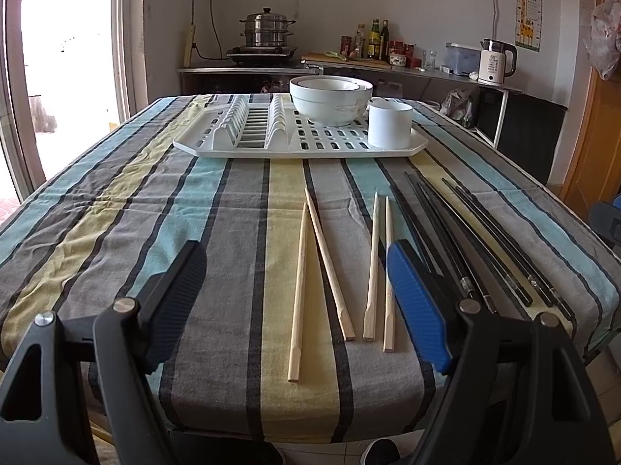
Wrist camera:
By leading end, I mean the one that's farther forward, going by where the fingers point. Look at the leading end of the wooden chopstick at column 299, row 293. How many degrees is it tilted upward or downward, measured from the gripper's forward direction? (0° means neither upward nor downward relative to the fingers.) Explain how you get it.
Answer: Ends: upper column 305, row 202; lower column 293, row 381
Axis, lower to upper (right, down, forward): x=0.02, y=-0.61, z=0.79
Fingers: x=-0.06, y=-0.47, z=0.88
Result: Up by 10 degrees
